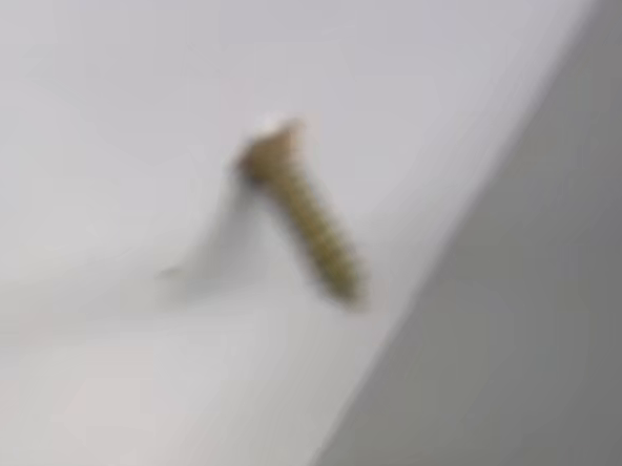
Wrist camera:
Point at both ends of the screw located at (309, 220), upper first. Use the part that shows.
(258, 135) and (359, 303)
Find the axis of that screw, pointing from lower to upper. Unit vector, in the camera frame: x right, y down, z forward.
x=-0.54, y=-0.79, z=-0.27
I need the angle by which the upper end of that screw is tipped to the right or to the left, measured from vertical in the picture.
31 degrees to the left.
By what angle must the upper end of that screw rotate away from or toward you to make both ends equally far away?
Turn it 15 degrees away from me.
